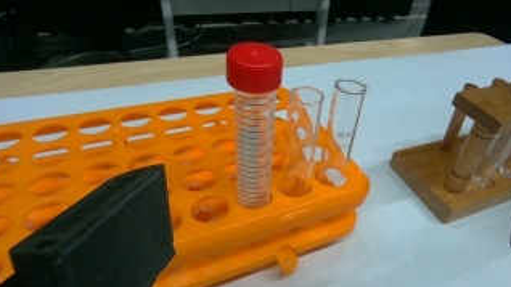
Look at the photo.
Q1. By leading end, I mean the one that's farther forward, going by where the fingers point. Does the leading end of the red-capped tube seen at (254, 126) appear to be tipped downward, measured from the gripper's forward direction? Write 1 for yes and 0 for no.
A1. 1

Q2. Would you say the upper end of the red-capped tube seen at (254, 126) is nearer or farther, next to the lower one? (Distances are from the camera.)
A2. Nearer

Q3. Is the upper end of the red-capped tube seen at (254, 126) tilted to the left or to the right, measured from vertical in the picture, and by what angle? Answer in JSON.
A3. {"direction": "none", "degrees": 0}

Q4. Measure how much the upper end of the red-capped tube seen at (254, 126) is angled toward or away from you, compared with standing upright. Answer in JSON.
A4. {"direction": "toward", "degrees": 2}

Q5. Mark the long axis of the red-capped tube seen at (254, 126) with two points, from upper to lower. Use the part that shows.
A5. (254, 42) and (255, 207)

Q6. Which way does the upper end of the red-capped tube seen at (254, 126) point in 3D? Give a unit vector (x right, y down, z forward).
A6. [0.00, -0.77, -0.64]

